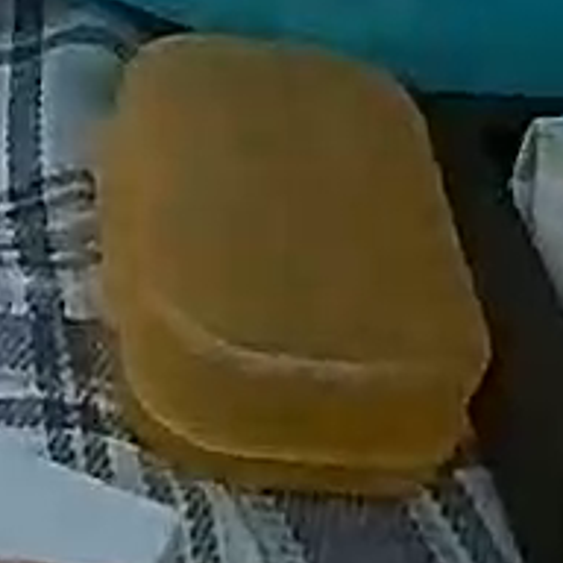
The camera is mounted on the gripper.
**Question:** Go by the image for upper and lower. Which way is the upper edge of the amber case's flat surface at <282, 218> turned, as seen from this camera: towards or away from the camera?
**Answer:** Away.

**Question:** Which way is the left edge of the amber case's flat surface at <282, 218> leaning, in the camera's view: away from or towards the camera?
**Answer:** Towards.

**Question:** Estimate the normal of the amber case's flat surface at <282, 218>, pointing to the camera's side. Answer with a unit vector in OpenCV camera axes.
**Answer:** [0.27, -0.67, -0.69]

